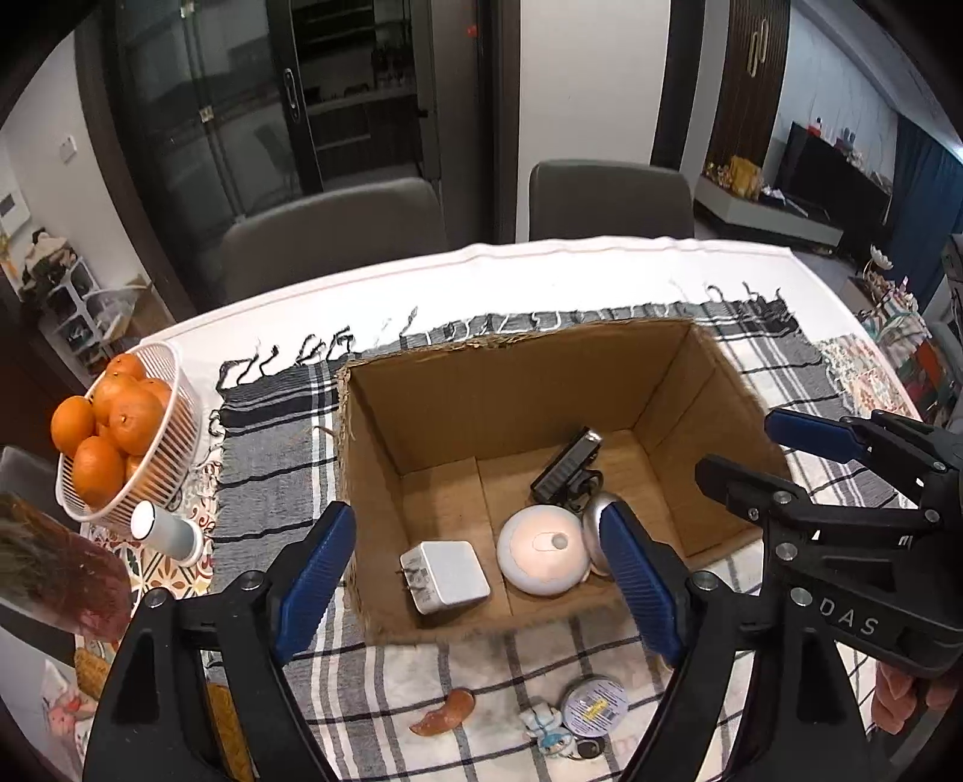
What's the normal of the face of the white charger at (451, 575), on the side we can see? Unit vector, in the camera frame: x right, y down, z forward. (0.74, -0.60, -0.31)
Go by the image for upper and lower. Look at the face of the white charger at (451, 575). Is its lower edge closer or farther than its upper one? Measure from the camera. Closer
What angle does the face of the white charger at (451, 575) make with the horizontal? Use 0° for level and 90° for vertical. 53 degrees
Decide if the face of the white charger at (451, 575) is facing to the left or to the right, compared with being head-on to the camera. Right
